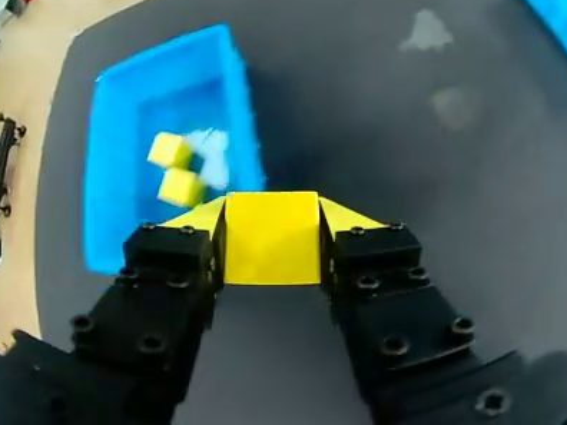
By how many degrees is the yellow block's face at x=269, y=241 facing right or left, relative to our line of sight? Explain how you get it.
Normal (right, down, forward): (0.00, -0.15, -0.99)
Result: Left by 2 deg
